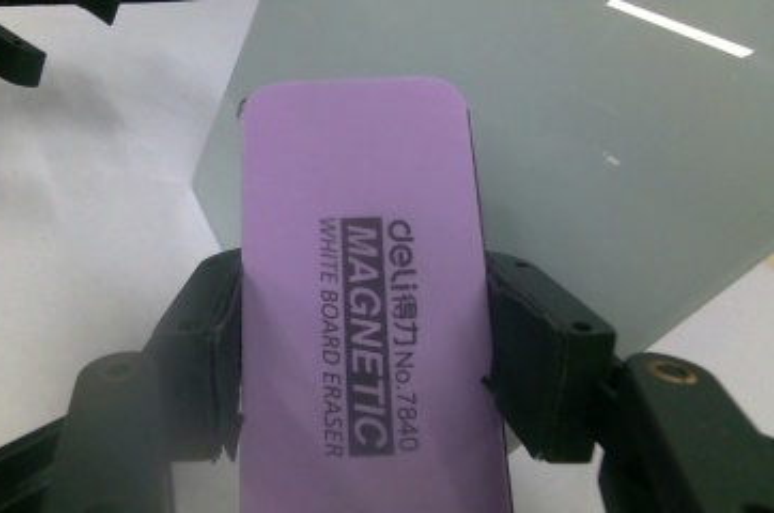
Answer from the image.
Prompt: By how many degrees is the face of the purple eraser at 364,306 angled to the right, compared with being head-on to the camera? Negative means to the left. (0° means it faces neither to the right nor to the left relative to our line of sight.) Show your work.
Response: Normal (right, down, forward): x=0.11, y=-0.12, z=-0.99
Result: 4

